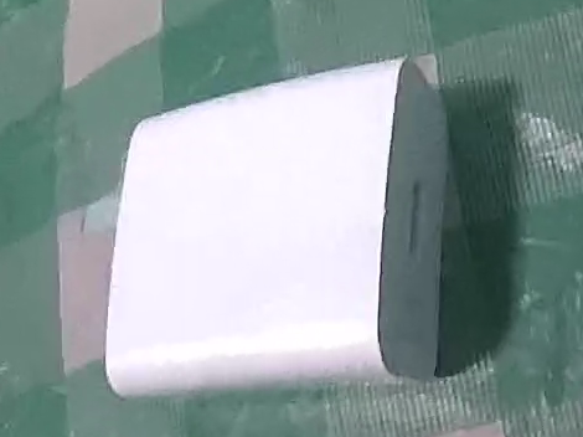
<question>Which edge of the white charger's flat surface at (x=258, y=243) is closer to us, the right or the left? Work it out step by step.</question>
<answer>Normal (right, down, forward): (-0.48, -0.29, -0.83)
Result: The right edge.</answer>
